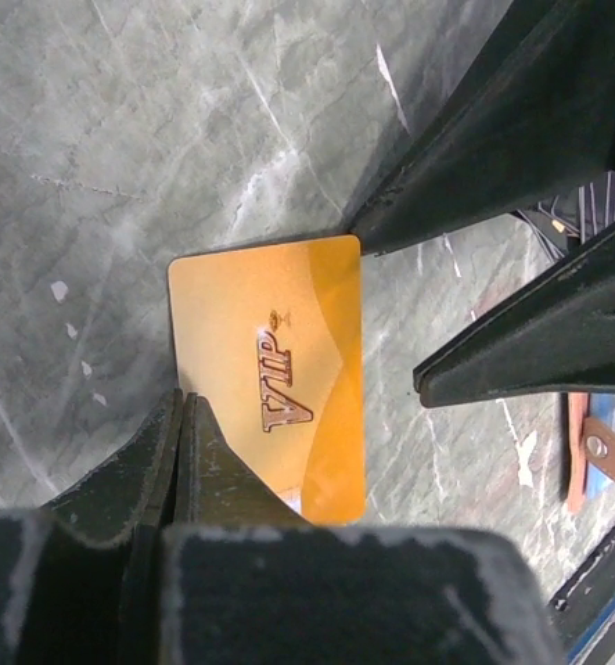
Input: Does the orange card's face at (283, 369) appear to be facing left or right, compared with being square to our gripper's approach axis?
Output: Right.
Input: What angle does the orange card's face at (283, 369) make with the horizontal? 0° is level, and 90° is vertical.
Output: 7 deg.
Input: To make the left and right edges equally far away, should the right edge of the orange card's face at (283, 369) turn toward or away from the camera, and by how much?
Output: Turn it 33 deg toward the camera.
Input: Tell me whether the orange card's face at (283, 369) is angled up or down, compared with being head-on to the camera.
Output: Down.
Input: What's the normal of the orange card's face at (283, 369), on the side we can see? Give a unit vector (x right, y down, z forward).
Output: [0.55, 0.24, -0.80]
